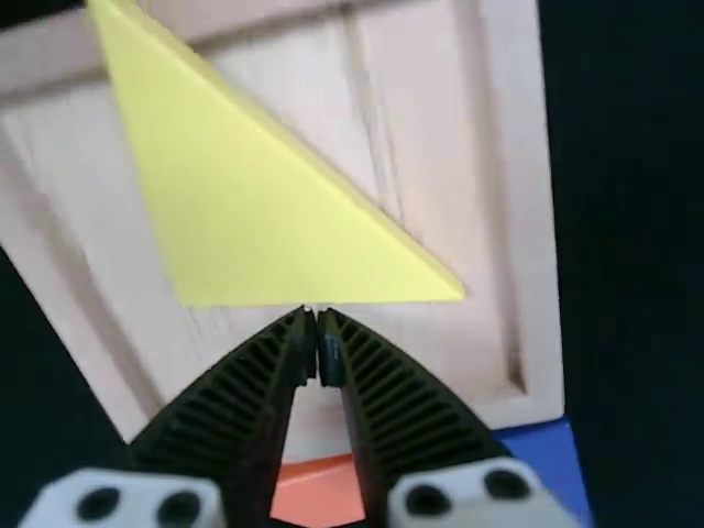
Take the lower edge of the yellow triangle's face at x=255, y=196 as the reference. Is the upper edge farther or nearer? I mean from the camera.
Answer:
nearer
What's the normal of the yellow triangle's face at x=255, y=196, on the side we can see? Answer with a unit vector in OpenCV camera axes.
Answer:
x=0.03, y=0.49, z=-0.87
